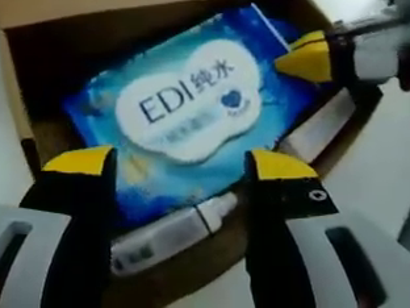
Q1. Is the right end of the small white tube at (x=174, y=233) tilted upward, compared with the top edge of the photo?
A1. Yes.

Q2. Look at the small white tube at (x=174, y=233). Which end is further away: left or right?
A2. The right end.

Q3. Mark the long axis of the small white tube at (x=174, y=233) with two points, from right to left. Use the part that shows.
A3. (x=238, y=198) and (x=105, y=261)

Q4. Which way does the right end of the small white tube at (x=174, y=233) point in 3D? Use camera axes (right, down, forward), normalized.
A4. (0.76, -0.35, 0.54)

